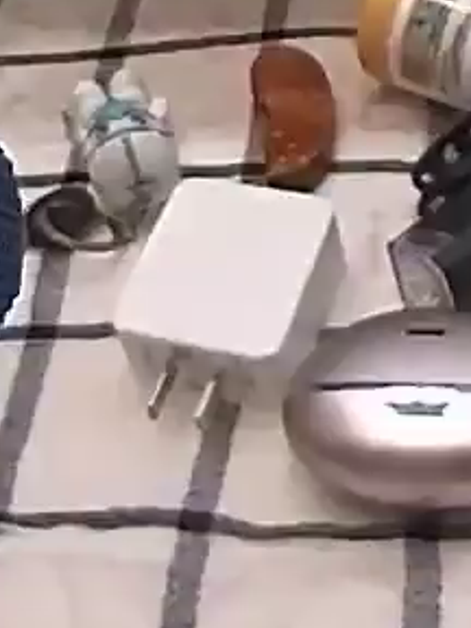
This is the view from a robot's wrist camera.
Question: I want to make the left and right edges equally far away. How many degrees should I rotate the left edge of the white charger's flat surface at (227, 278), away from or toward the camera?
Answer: turn it 12 deg toward the camera

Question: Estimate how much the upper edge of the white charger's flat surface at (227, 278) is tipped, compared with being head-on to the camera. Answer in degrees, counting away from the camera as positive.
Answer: 40

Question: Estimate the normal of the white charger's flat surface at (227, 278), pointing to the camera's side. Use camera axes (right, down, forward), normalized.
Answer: [-0.16, -0.61, -0.77]

